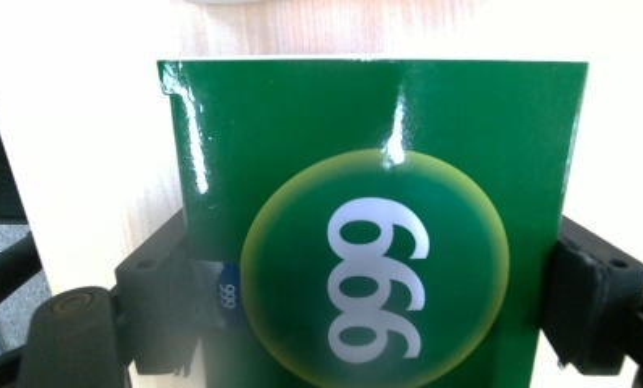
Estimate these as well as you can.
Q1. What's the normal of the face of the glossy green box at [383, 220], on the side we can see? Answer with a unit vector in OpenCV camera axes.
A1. [-0.03, 0.23, -0.97]

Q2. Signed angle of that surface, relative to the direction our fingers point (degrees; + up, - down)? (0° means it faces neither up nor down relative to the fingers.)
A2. 5

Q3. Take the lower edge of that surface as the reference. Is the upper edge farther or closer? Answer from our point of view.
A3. Closer.

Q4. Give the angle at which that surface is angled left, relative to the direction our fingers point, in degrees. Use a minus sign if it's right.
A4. 1

